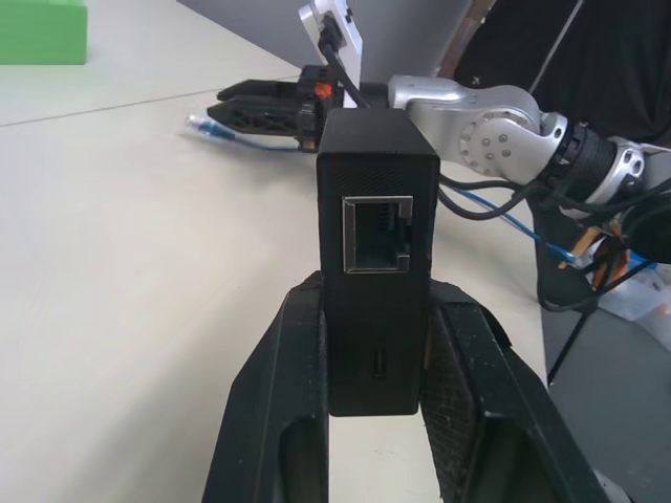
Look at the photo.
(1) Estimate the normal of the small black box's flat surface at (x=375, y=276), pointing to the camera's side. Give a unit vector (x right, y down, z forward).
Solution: [-0.07, 0.19, -0.98]
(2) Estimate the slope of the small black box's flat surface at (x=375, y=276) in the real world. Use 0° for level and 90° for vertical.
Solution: 68°
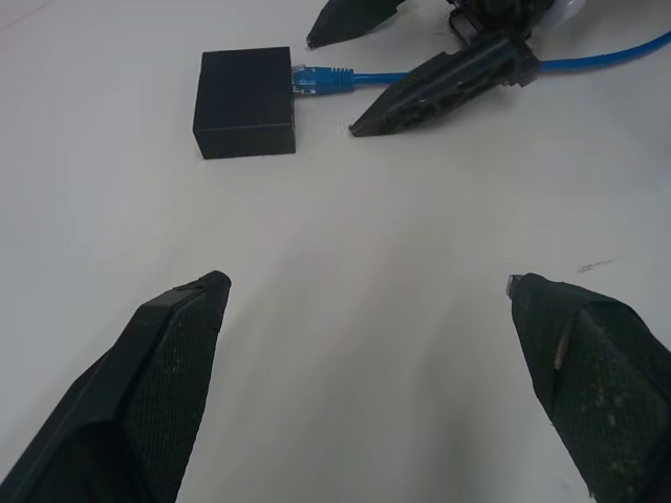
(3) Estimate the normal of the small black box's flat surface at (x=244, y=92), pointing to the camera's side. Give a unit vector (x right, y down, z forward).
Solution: [-0.03, -0.47, -0.88]
